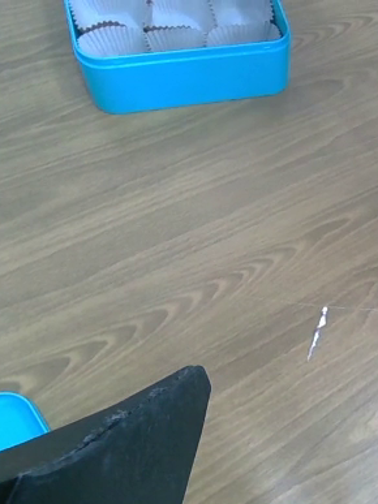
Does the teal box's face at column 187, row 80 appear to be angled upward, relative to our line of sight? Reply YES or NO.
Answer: NO
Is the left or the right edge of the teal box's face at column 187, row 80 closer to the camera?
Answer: left
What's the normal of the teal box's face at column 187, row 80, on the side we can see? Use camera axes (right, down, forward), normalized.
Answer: (0.20, 0.86, -0.46)
